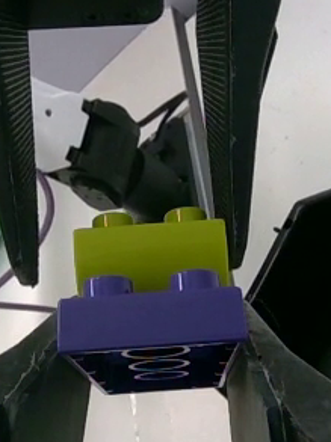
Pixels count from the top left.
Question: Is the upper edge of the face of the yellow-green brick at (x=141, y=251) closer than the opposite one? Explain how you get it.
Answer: Normal (right, down, forward): [0.00, -0.28, -0.96]
Result: no

